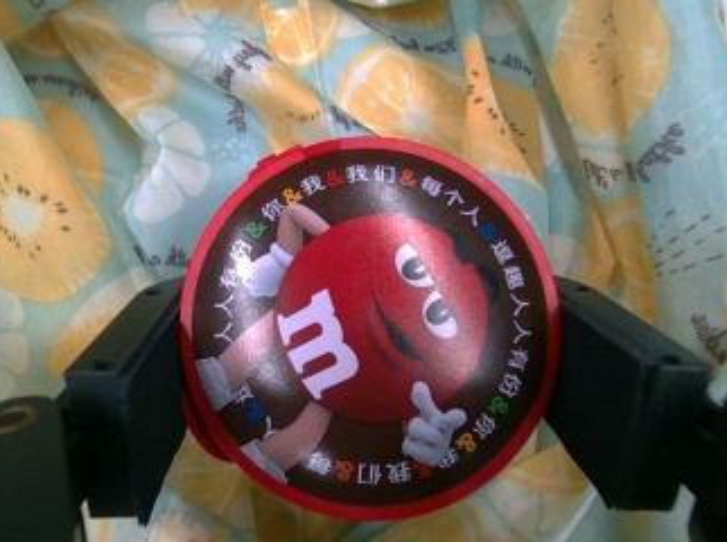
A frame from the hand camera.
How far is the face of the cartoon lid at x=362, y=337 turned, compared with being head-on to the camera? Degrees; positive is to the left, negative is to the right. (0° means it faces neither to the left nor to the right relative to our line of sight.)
-4
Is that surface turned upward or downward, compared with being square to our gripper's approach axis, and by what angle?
Upward by 21°.
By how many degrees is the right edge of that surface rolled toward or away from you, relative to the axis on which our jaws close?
Toward me by 1°.
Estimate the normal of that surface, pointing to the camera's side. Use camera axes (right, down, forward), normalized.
x=0.07, y=-0.05, z=-1.00
